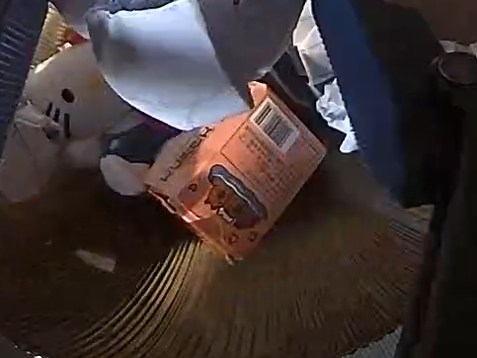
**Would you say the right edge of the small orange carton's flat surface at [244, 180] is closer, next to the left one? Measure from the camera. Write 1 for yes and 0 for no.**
0

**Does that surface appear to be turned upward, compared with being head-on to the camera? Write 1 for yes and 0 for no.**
0

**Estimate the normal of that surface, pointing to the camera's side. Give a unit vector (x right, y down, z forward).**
(0.53, 0.17, -0.83)

